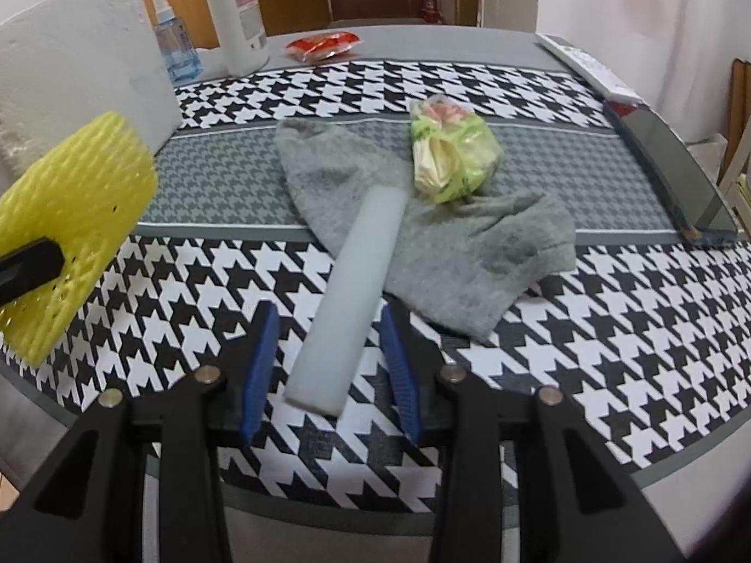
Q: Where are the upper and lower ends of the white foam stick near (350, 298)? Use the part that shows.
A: (387, 184) and (310, 410)
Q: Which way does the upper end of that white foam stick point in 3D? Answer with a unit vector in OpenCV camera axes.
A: x=0.25, y=-0.86, z=0.45
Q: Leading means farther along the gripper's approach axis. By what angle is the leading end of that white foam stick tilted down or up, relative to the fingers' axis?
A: 40 degrees up
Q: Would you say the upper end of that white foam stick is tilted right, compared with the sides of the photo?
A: yes
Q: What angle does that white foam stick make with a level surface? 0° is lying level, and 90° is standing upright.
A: 5 degrees
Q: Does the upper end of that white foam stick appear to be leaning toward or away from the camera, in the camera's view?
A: away from the camera
